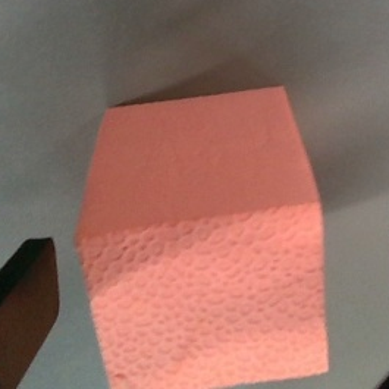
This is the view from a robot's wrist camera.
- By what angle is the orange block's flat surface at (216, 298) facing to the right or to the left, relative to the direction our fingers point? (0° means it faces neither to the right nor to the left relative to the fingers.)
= 6 degrees to the right.
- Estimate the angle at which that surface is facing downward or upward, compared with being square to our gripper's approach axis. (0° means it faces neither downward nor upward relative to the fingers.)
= 16 degrees downward.
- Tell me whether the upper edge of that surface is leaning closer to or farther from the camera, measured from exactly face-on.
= Closer to the camera.
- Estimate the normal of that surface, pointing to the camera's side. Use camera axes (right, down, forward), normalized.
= [0.01, 0.61, -0.79]
